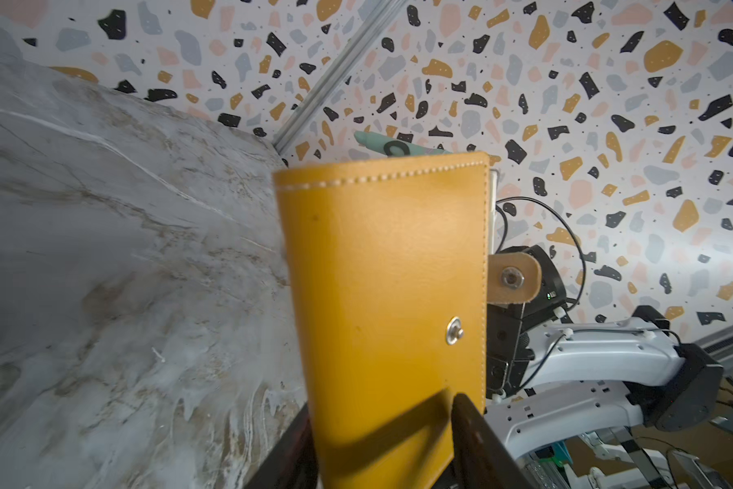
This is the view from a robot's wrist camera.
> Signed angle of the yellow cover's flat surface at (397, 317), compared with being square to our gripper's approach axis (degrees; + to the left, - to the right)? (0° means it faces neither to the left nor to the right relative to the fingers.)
-39
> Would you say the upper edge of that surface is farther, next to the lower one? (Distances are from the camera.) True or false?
False.
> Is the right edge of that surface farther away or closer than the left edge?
Farther away.
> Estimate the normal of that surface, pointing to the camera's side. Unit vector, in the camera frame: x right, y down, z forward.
x=0.57, y=0.13, z=-0.81
